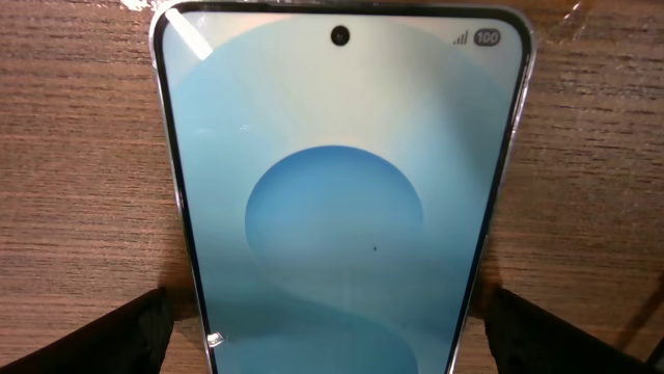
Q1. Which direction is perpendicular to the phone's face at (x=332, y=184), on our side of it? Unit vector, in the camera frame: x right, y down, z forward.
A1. (0.01, 0.40, -0.91)

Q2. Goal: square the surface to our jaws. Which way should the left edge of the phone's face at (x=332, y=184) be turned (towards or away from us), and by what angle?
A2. turn it away from us by 1°

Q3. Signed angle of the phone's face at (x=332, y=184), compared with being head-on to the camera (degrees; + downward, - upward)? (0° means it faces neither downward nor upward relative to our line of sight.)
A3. 23

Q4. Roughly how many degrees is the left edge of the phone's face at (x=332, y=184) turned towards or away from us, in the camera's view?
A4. 0°

